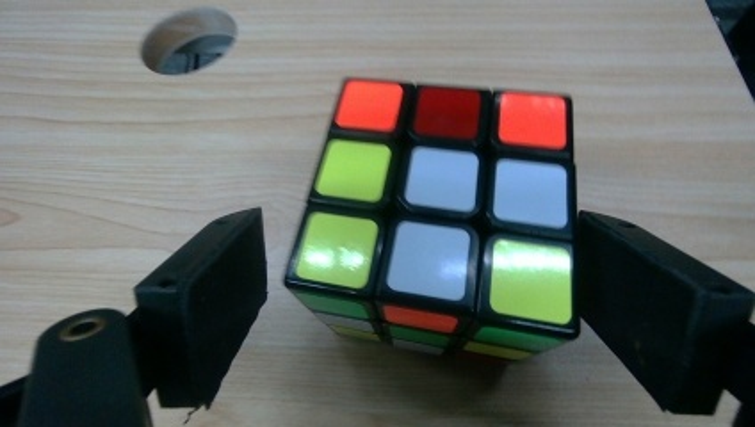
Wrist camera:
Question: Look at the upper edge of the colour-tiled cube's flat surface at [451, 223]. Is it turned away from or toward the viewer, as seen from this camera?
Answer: Away.

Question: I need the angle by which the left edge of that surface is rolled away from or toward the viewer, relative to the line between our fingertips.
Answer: Away by 4 degrees.

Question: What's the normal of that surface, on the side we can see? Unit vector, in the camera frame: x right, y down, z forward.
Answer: (-0.06, -0.41, -0.91)

